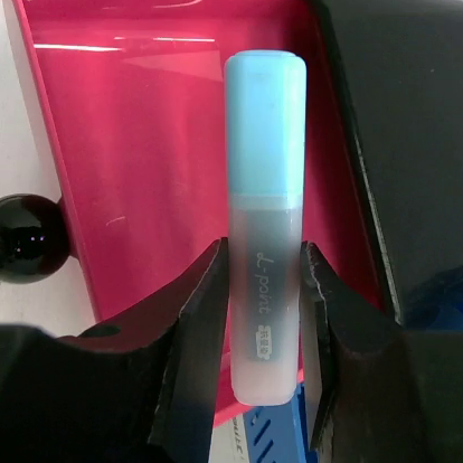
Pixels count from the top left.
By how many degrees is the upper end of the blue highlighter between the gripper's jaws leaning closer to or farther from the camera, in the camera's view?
Closer by 19 degrees.
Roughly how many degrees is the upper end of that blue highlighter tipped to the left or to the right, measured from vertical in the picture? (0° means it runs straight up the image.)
0 degrees.
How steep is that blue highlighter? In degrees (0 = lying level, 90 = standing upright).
18 degrees.
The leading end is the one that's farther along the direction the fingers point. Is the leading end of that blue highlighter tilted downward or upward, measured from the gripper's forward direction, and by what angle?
Up by 53 degrees.
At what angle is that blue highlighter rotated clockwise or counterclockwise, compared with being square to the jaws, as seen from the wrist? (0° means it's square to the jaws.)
CW by 1 degree.
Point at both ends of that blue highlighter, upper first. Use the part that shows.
column 265, row 50 and column 263, row 405
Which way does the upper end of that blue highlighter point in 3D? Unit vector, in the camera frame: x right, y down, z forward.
x=-0.02, y=-0.95, z=-0.30
